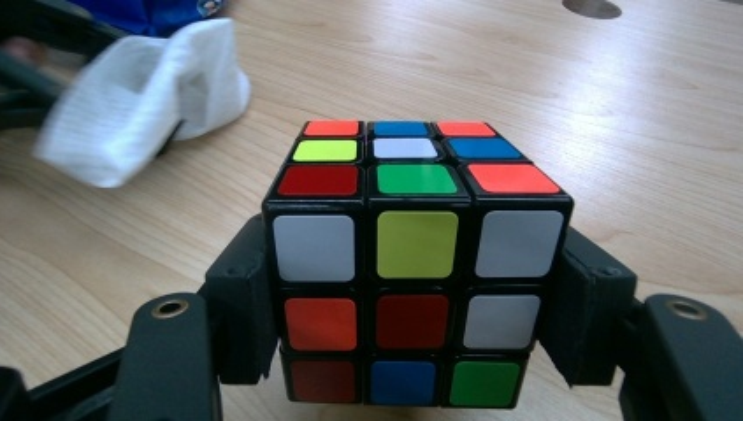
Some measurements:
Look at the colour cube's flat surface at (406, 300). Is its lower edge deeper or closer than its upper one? deeper
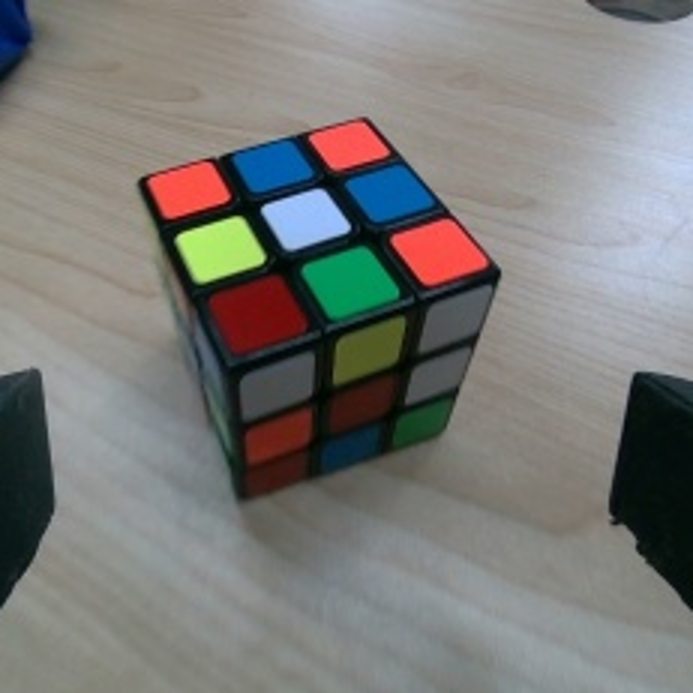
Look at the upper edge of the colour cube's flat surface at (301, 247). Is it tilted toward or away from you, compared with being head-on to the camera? away
